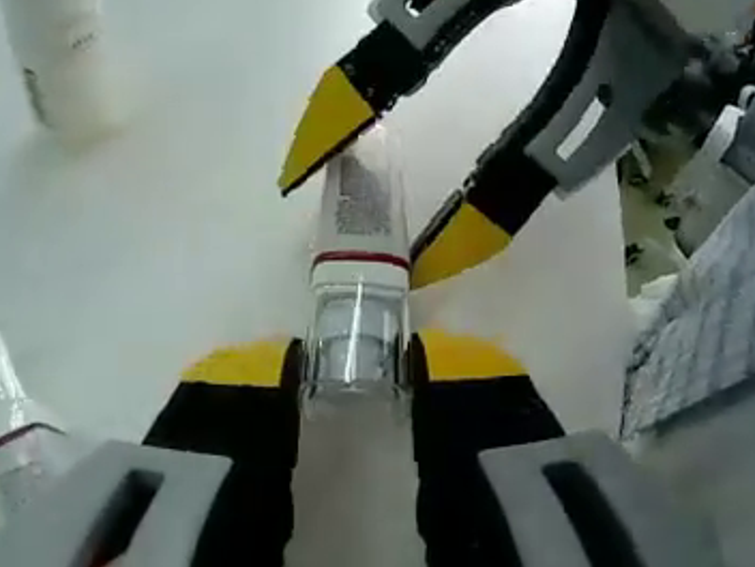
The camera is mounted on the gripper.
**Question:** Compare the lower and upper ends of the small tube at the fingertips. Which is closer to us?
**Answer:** lower

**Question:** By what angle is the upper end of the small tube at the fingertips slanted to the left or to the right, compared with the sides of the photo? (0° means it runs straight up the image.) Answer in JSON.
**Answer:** {"direction": "right", "degrees": 1}

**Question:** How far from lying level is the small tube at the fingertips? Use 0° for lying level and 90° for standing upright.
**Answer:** 4 degrees

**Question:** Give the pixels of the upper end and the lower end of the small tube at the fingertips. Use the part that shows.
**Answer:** x=361, y=127 and x=357, y=416

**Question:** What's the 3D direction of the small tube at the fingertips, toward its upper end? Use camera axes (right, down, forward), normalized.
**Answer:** (-0.02, -0.80, 0.59)

